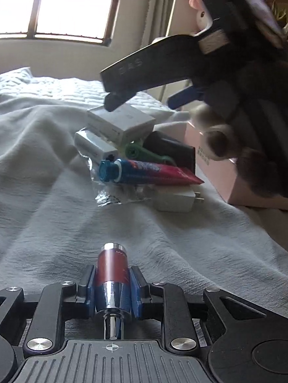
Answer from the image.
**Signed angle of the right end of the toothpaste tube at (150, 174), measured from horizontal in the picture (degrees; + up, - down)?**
-6

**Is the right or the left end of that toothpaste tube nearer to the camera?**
The left end

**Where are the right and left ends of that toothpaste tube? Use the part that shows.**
(203, 180) and (98, 169)

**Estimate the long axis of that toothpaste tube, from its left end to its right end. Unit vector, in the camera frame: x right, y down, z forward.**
[0.85, 0.05, 0.53]

